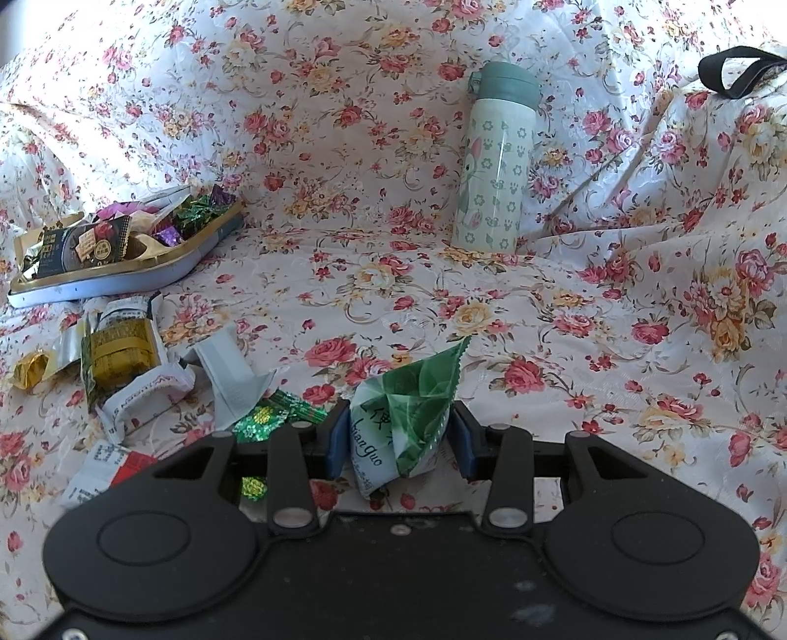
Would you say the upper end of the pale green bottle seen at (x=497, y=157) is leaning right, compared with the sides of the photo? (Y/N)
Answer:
Y
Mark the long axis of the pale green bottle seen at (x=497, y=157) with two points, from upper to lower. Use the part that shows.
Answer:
(x=510, y=62) and (x=482, y=253)
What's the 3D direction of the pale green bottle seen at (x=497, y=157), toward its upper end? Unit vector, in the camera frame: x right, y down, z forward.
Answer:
(0.12, -0.92, -0.38)
